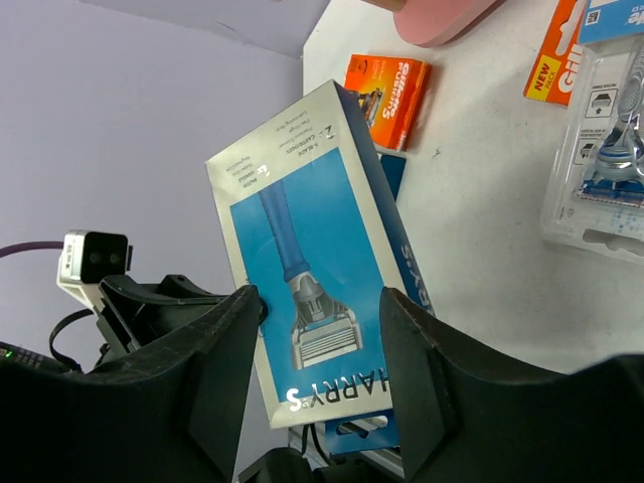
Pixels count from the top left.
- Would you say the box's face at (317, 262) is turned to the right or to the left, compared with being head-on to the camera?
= Left.
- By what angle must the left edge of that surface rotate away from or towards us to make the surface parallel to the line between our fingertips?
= Turn it 30° towards us.
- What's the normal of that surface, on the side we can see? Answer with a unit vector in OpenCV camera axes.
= x=-0.49, y=-0.05, z=-0.87
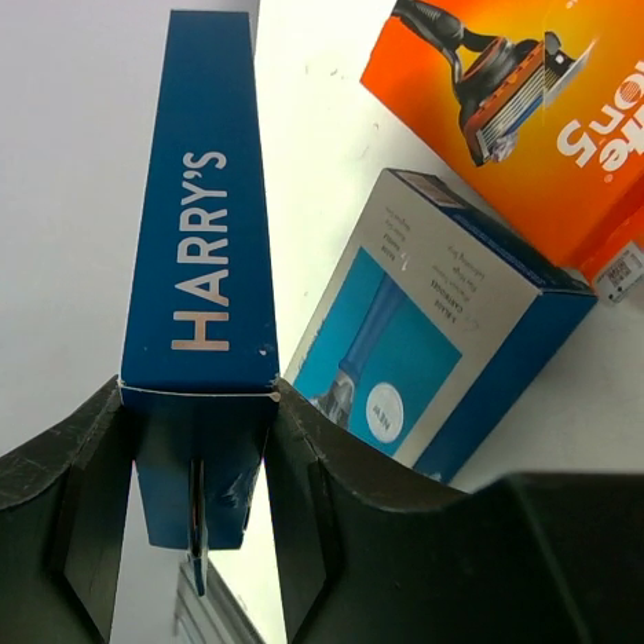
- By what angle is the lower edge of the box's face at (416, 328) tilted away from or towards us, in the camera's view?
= 2° towards.
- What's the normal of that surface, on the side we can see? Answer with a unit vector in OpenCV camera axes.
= x=-0.83, y=-0.04, z=-0.56
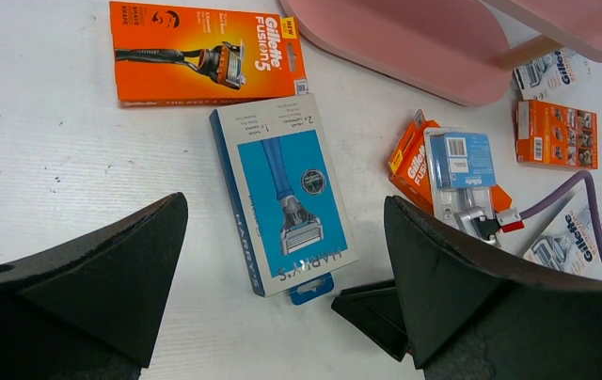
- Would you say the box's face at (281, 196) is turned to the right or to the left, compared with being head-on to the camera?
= Right.
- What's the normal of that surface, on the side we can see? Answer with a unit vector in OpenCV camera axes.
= x=0.42, y=-0.11, z=-0.90
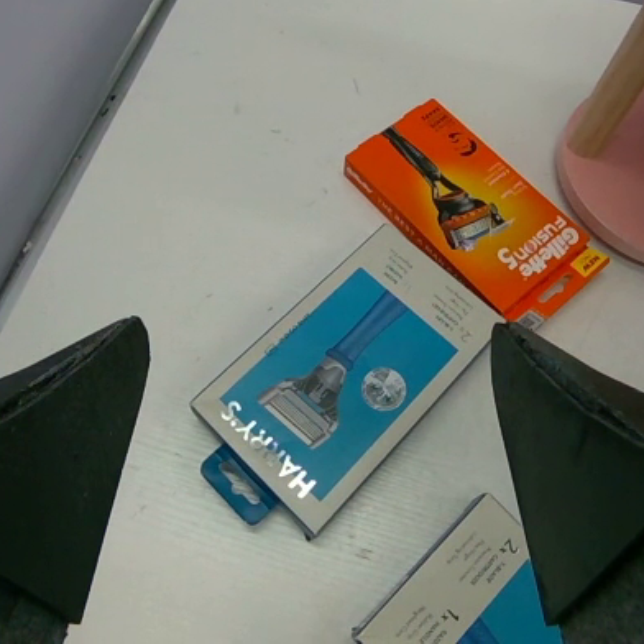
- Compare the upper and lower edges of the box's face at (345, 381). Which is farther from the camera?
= Upper.
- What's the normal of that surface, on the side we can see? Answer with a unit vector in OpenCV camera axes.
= x=0.02, y=-0.37, z=-0.93
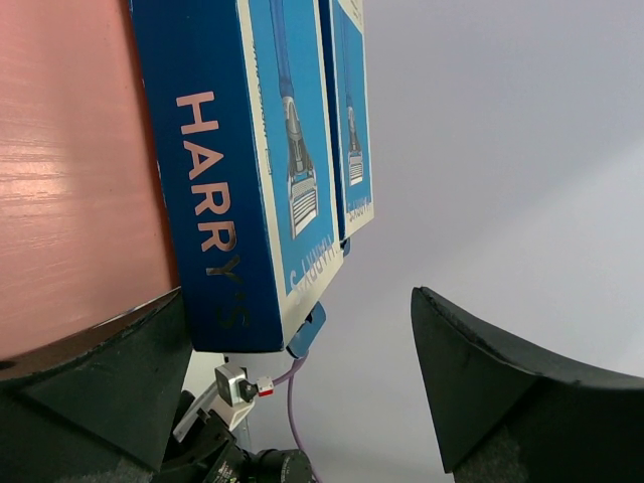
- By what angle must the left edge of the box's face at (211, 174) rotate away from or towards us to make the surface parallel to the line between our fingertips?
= Turn it 8° towards us.
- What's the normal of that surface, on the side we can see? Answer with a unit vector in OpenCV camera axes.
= x=-0.16, y=0.18, z=-0.97
